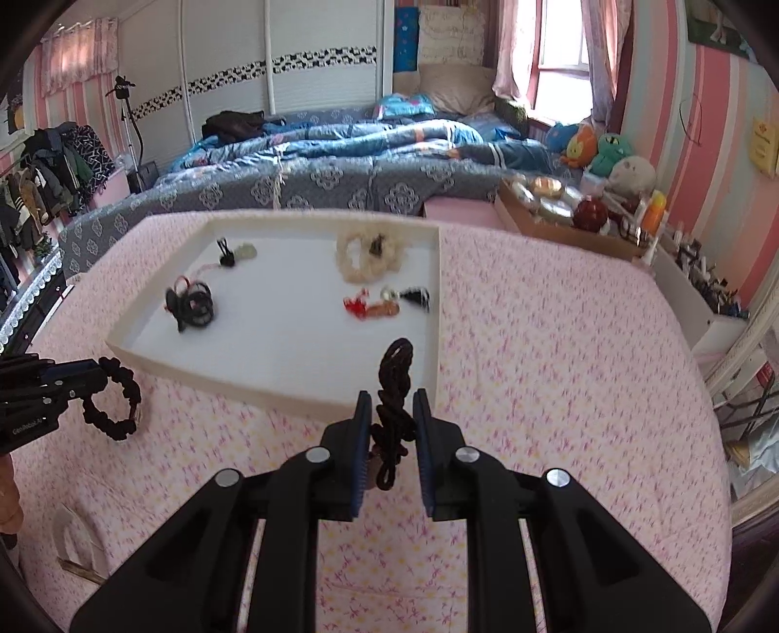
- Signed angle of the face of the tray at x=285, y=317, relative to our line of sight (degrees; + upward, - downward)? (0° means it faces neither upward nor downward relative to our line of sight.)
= 44
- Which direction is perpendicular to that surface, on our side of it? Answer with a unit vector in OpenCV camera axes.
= [0.02, -0.68, -0.73]
